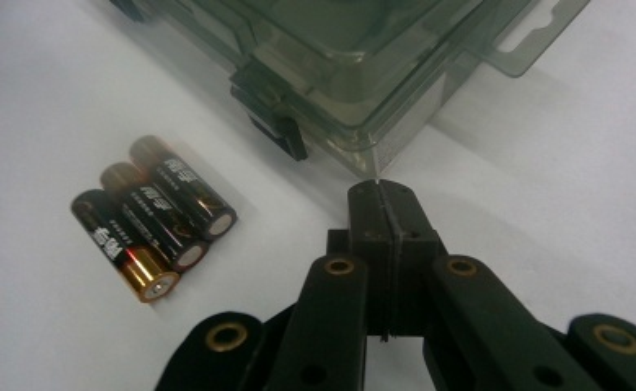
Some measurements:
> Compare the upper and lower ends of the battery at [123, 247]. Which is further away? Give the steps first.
Ends: upper [79, 195]; lower [164, 294]
Axis, lower to upper (right, down, forward): (-0.72, -0.59, 0.36)
Result: upper
